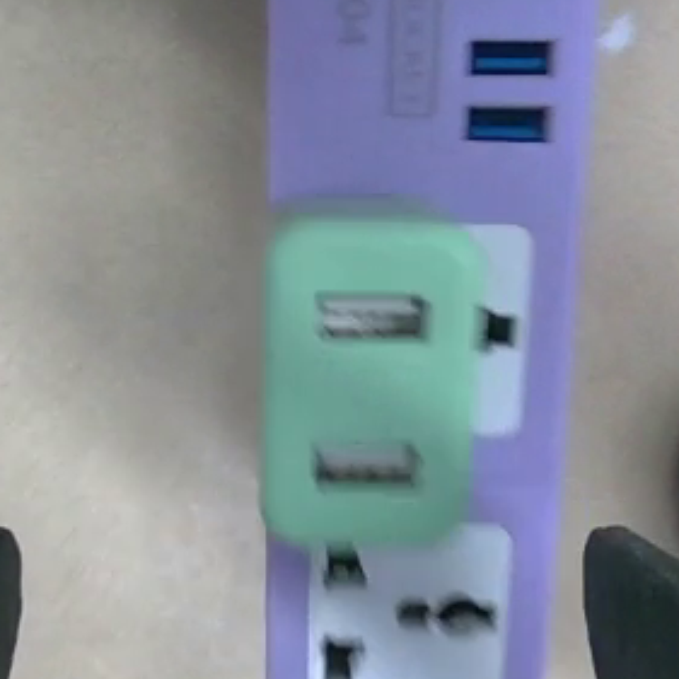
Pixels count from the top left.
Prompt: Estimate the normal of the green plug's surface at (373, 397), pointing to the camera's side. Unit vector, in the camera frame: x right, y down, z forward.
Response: (0.03, 0.20, -0.98)

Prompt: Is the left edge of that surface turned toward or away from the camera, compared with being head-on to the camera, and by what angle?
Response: toward the camera by 4 degrees

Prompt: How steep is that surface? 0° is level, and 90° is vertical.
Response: 4 degrees

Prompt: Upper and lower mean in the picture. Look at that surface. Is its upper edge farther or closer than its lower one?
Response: closer

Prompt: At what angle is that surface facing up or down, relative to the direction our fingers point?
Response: up by 34 degrees

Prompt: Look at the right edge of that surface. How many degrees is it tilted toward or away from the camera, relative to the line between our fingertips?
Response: away from the camera by 1 degree

